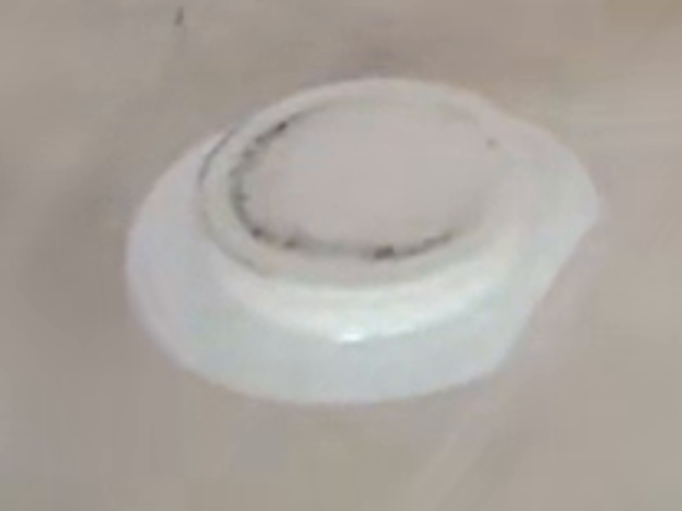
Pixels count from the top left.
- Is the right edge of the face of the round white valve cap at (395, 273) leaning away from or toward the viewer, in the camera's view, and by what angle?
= 5 degrees away from the viewer
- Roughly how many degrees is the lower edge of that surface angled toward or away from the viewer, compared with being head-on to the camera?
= 28 degrees toward the viewer
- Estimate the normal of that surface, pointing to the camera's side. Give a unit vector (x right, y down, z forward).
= (0.06, -0.48, -0.88)
